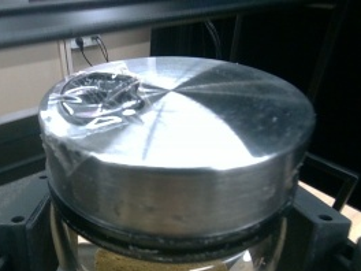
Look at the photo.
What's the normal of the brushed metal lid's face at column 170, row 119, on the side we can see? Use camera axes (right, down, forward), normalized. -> x=0.09, y=-0.84, z=-0.53
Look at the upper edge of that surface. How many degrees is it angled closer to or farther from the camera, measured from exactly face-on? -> 61° farther from the camera.
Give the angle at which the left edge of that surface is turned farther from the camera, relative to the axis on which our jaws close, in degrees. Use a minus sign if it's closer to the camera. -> 0
